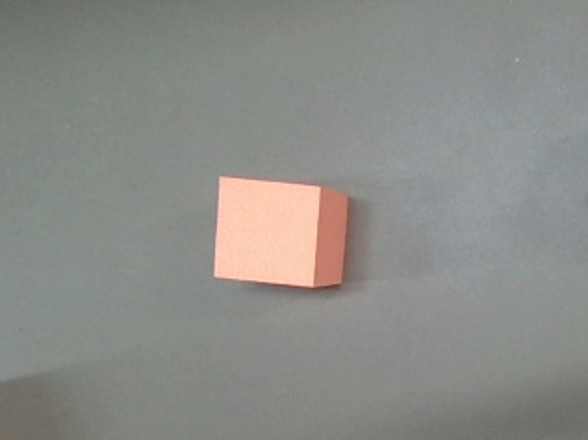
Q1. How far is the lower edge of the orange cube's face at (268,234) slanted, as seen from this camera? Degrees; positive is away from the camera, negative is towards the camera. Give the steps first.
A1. Normal (right, down, forward): x=-0.31, y=-0.06, z=-0.95
Result: -2

